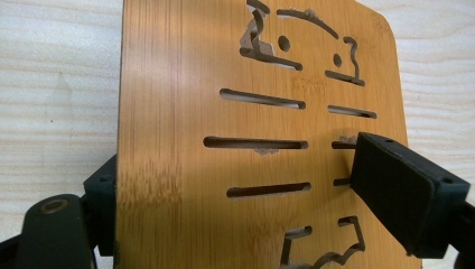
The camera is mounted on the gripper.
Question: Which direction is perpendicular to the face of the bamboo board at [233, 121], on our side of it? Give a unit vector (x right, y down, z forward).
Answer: [0.42, -0.13, -0.90]

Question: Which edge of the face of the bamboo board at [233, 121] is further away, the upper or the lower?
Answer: upper

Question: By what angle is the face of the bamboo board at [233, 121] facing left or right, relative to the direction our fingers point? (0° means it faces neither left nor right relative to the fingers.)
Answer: 28 degrees right

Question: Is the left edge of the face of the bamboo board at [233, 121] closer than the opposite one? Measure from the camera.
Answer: yes

